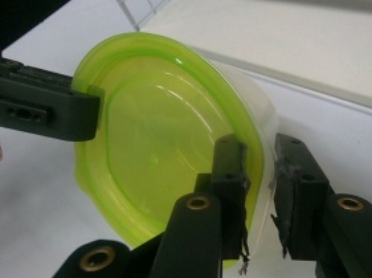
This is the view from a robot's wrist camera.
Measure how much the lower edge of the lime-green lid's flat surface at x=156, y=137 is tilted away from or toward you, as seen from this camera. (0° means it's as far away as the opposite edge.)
7 deg away from me

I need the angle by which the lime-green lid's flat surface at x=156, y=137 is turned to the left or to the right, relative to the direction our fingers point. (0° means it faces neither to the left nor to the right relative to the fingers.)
15 deg to the left

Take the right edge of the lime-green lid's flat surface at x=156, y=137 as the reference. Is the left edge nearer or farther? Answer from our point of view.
farther

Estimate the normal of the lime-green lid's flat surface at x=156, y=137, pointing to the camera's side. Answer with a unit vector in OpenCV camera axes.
[-0.38, 0.12, -0.92]

